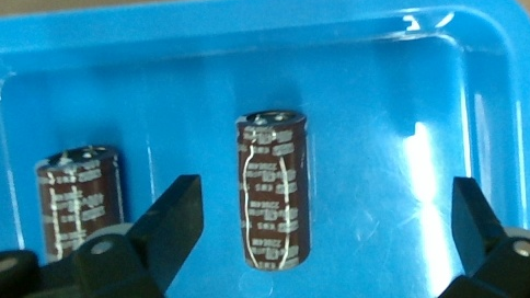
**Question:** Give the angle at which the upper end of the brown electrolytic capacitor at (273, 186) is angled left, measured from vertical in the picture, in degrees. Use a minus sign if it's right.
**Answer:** 1

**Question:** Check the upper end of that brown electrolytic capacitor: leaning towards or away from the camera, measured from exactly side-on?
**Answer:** towards

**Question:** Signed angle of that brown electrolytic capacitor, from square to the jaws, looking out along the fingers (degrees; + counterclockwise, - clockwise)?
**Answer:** 0

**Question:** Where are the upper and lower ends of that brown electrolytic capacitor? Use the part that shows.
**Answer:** (271, 110) and (274, 271)

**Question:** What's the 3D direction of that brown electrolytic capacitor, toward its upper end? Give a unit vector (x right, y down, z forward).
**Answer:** (-0.04, -0.96, -0.27)

